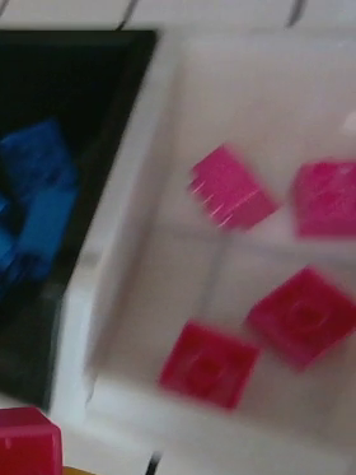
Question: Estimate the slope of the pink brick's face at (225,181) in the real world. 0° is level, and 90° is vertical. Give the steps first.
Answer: Normal (right, down, forward): (0.05, -0.50, -0.87)
Up: (0.04, -0.51, -0.86)
Result: 1°

